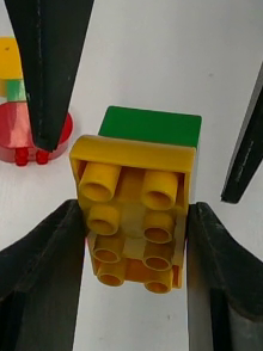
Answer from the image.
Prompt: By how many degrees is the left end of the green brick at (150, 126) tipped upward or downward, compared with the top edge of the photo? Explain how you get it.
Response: Ends: left (101, 120); right (199, 132)
Result: up by 7°

